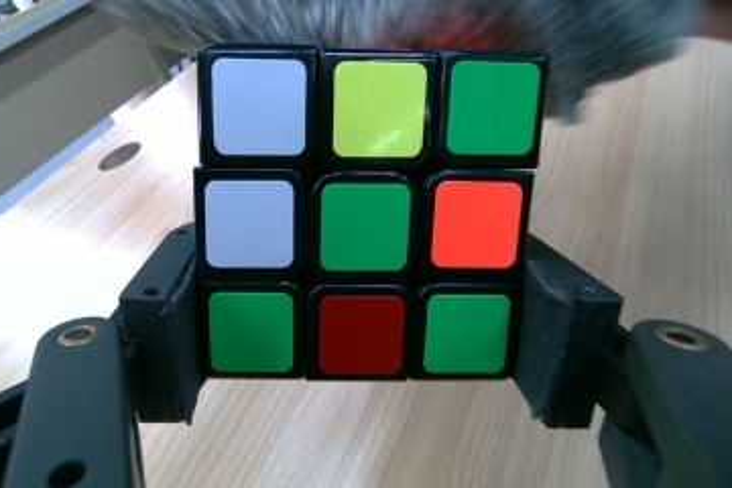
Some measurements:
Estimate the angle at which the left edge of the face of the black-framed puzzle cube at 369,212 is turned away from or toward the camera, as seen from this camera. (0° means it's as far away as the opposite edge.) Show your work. Normal (right, down, forward): [0.15, 0.18, -0.97]
Result: 9° toward
